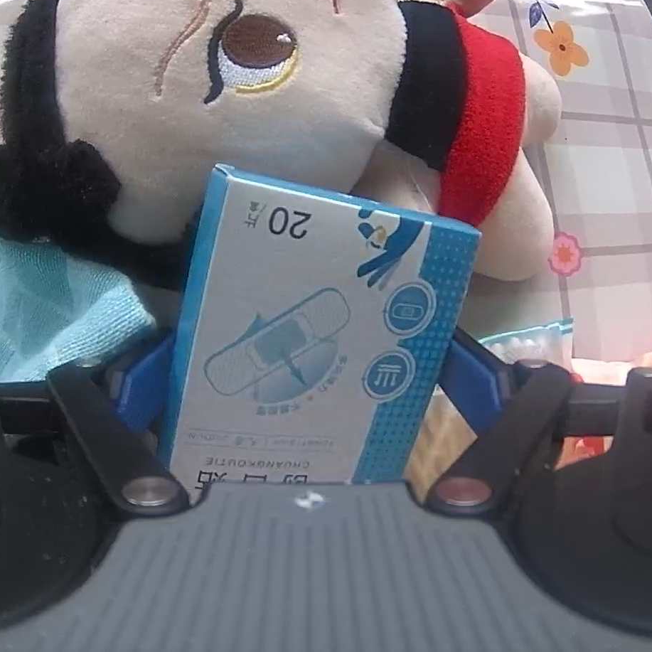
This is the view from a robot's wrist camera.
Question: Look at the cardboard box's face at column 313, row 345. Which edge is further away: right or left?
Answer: The right edge

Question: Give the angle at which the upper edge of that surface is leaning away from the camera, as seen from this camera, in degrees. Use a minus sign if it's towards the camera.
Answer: -21

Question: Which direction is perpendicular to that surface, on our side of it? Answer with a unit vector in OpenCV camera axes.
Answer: [0.26, 0.32, -0.91]

